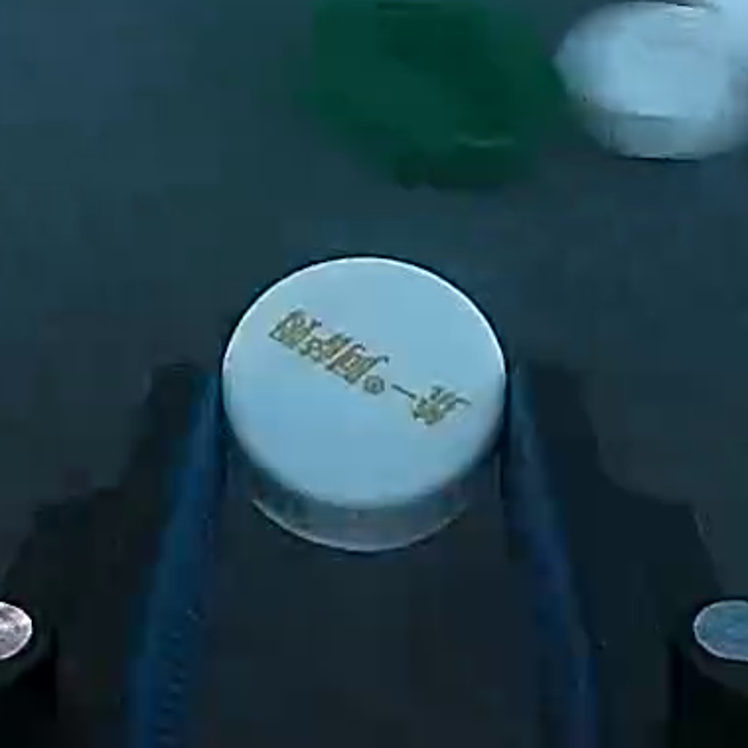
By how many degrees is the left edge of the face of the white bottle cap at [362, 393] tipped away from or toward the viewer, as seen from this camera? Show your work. Normal (right, down, forward): [0.01, -0.52, -0.86]
Result: 0°
